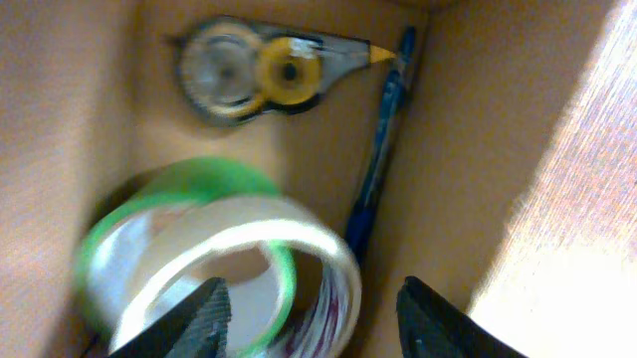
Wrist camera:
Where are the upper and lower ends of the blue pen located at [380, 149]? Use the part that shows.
[409, 26] and [352, 260]
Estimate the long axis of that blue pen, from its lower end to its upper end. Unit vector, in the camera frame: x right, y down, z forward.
(0.18, -0.93, -0.32)
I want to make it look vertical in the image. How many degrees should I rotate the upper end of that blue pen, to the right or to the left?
Turn it 14° to the left
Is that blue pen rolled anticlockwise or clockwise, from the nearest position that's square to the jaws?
Clockwise
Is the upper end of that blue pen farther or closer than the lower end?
Closer
